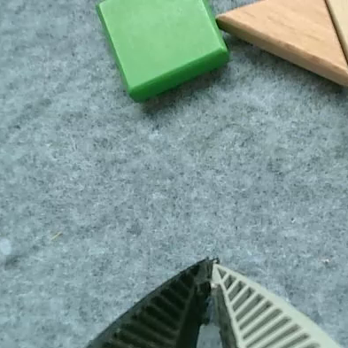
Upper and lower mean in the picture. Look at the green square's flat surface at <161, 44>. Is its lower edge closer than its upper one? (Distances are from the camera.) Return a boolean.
true
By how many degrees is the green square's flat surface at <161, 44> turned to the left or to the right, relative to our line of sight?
left by 17 deg
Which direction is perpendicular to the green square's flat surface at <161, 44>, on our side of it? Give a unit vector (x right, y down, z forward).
[-0.24, -0.16, -0.96]
